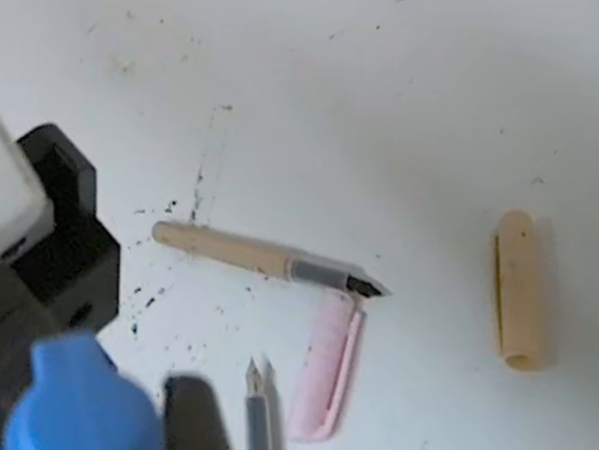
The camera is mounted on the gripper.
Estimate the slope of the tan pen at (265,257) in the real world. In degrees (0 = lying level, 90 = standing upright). 1 degree
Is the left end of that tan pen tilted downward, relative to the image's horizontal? no
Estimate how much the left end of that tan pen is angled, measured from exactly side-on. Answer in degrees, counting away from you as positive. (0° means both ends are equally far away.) 34
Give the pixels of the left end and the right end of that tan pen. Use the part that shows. (152,228) and (386,288)
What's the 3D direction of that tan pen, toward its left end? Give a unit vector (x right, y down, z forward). x=-0.84, y=-0.14, z=0.52
